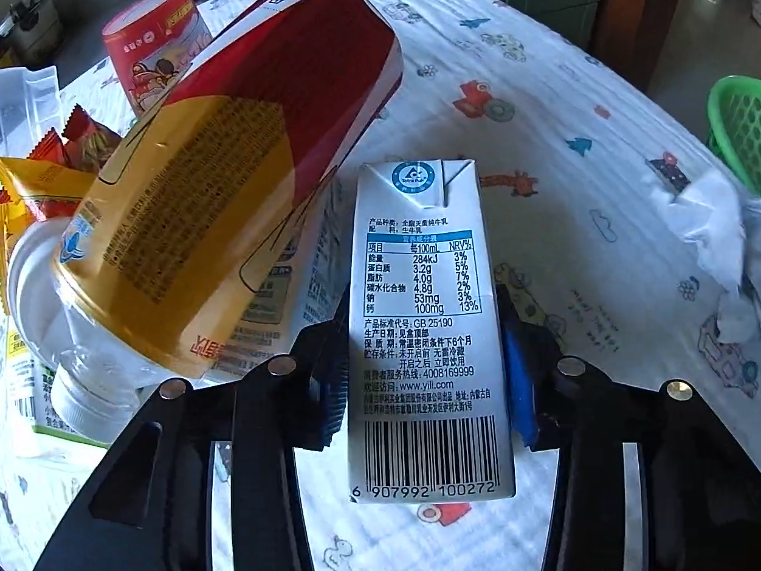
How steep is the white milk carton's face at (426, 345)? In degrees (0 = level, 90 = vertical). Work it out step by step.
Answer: Normal (right, down, forward): x=-0.13, y=-0.41, z=-0.90
Up: x=-0.14, y=-0.40, z=-0.91
Result: 1°
